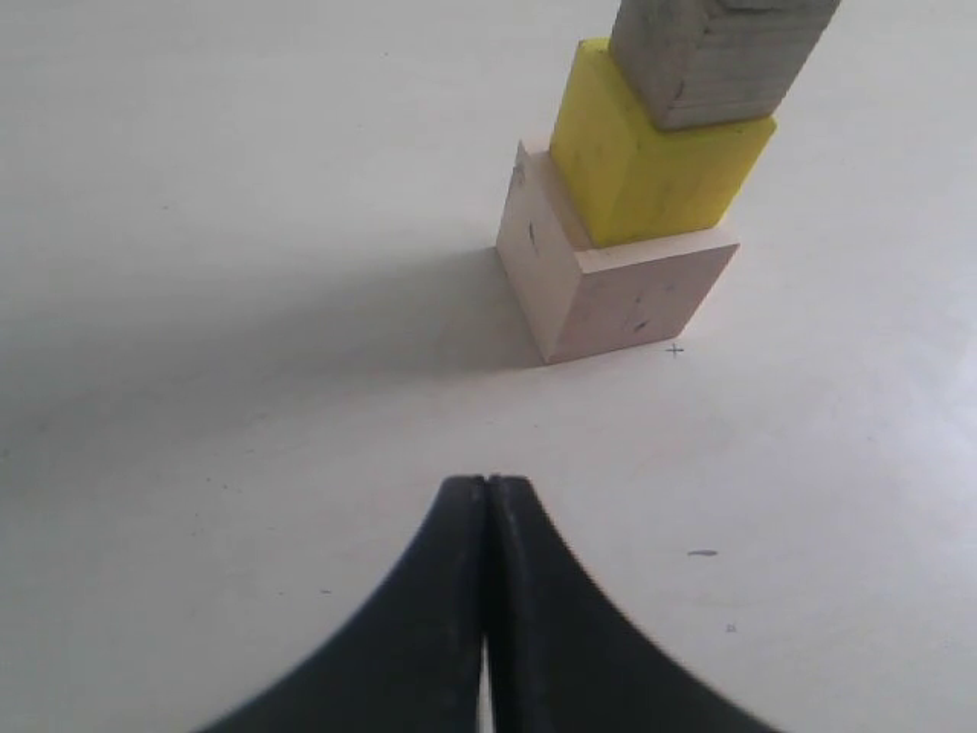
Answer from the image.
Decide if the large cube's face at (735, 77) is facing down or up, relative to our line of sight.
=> down
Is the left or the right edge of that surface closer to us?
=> left
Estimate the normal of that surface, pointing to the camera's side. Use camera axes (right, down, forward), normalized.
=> [0.29, 0.85, -0.44]
